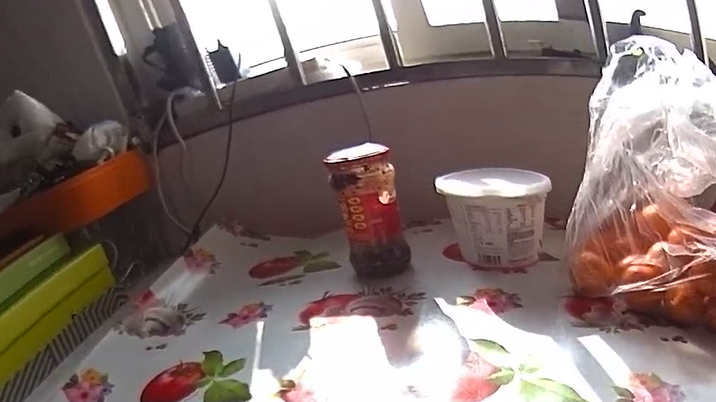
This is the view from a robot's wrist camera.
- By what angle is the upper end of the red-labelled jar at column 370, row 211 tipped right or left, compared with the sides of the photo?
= left by 12 degrees
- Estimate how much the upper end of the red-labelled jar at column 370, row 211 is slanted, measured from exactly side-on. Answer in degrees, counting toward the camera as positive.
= 15
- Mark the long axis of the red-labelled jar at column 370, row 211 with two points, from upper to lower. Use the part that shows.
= column 355, row 145 and column 384, row 278
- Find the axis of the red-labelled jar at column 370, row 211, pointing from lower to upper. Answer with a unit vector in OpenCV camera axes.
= [-0.19, -0.95, -0.23]
